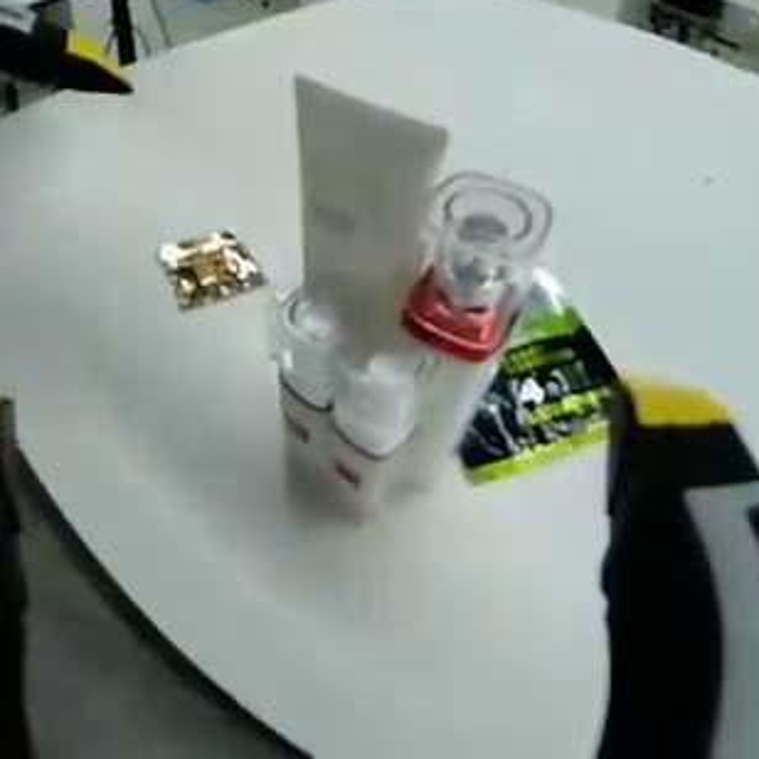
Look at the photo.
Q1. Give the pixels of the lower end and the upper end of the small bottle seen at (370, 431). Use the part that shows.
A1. (355, 515) and (383, 347)

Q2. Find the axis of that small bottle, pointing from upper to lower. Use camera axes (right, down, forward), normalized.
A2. x=-0.09, y=0.65, z=0.76

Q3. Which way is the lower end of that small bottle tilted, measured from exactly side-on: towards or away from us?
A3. away

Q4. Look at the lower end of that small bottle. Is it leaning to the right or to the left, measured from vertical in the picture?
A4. left

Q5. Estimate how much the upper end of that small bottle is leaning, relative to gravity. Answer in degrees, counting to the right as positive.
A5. 0

